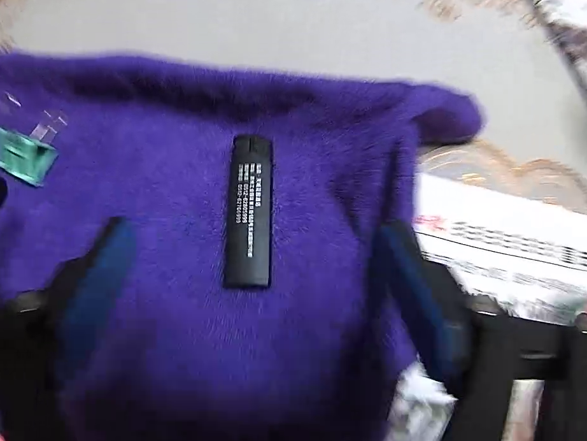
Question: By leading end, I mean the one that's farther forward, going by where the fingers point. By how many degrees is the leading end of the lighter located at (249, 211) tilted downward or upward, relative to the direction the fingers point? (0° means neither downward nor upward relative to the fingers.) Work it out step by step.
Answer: Ends: upper (251, 134); lower (248, 288)
Axis, lower to upper (right, down, forward): (-0.03, -0.93, 0.36)
Fingers: (-0.09, -0.49, 0.87)
Result: up by 40 degrees

